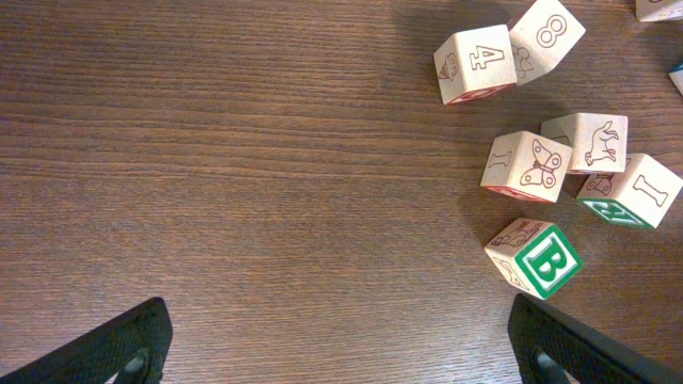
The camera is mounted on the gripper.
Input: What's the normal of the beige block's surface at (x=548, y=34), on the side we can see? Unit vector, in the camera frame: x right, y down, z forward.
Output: [0.10, 0.02, -1.00]
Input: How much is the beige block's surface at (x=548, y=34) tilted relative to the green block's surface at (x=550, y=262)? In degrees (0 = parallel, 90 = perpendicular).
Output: 2 degrees.
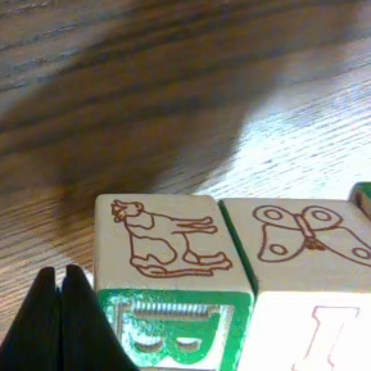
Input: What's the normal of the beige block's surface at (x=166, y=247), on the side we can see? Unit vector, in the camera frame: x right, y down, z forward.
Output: [0.15, -0.80, -0.58]
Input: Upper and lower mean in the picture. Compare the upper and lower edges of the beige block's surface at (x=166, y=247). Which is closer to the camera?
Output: Lower.
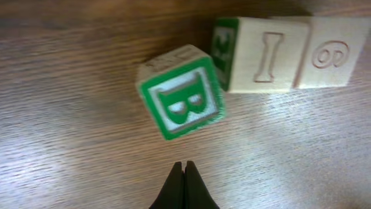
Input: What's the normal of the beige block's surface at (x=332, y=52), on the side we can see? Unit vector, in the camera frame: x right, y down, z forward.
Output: [0.18, 0.39, -0.90]
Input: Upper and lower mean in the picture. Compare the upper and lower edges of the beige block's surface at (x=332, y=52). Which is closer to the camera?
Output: Upper.
